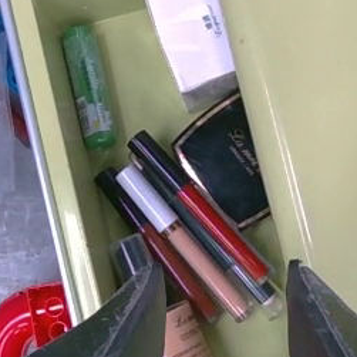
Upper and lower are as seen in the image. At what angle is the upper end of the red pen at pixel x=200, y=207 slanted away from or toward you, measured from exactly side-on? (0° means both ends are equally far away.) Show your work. Ends: upper x=135, y=135; lower x=265, y=278
Axis, lower to upper (right, down, forward): [-0.67, -0.73, 0.14]
Result: 5° away
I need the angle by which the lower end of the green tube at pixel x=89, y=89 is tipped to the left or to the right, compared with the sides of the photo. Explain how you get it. Ends: lower x=102, y=149; upper x=76, y=26
Result: 12° right
